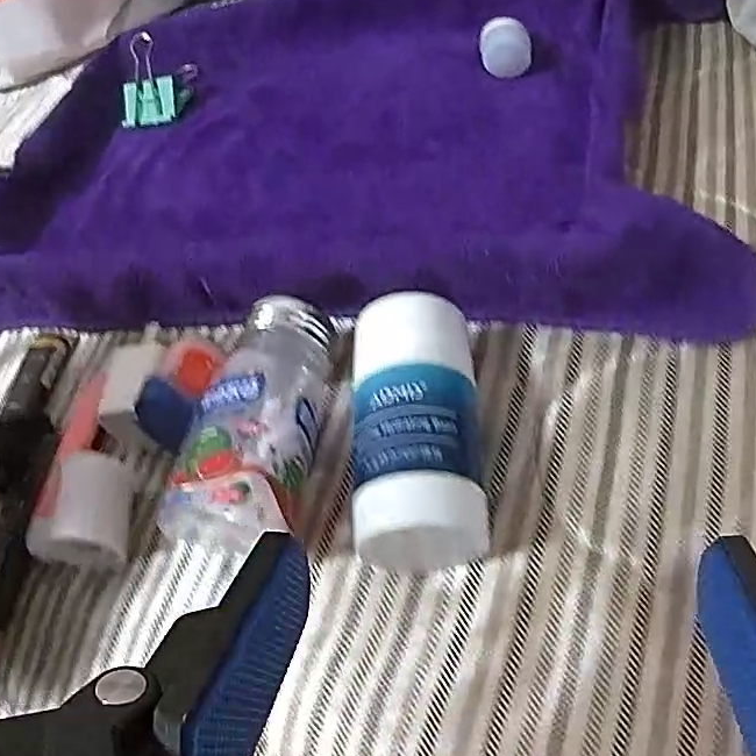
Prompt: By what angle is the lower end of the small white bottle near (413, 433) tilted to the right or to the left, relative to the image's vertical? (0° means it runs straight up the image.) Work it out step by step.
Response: Ends: lower (423, 572); upper (406, 293)
Result: 3 degrees right

